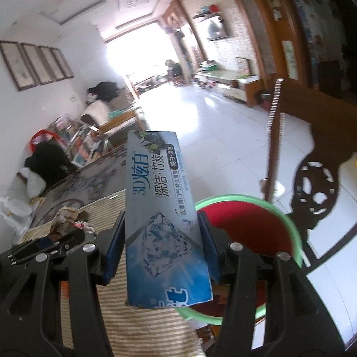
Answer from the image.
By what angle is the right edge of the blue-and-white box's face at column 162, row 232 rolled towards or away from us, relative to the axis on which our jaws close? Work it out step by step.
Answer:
Normal (right, down, forward): (0.21, -0.61, -0.77)
Line between the fingertips: (1.00, 0.00, 0.10)
Result: 7° away
